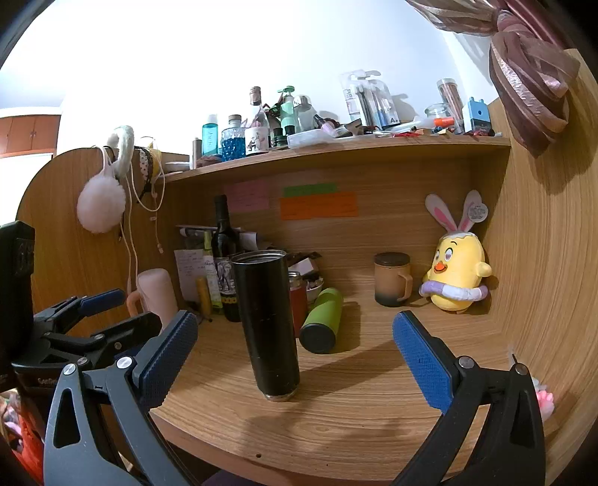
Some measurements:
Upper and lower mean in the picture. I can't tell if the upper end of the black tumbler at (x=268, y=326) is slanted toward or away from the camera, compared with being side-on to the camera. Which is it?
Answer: toward the camera
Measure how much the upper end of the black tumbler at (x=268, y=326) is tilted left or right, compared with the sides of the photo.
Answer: 10 degrees left
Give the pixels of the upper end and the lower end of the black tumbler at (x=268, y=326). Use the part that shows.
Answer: (x=257, y=251) and (x=282, y=400)
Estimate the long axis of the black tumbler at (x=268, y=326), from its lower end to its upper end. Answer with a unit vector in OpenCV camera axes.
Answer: (-0.09, -0.98, -0.17)
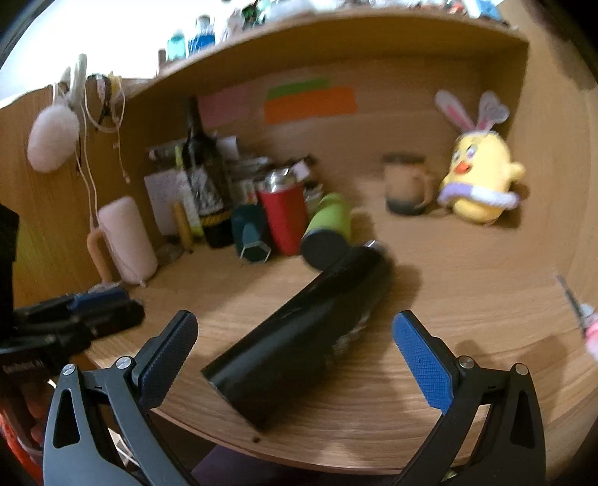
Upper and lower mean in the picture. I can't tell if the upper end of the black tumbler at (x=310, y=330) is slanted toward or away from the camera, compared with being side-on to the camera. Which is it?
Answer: away from the camera
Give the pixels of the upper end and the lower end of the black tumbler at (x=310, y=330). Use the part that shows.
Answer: (x=385, y=247) and (x=228, y=404)
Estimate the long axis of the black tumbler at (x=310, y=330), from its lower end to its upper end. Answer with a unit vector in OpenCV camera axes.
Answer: (0.66, -0.47, 0.59)
